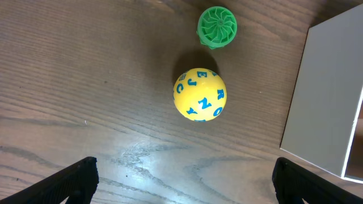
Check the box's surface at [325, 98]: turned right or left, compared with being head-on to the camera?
left
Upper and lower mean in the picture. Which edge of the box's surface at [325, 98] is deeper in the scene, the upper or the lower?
upper
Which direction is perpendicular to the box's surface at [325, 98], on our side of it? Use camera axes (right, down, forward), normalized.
(-0.97, -0.23, -0.04)
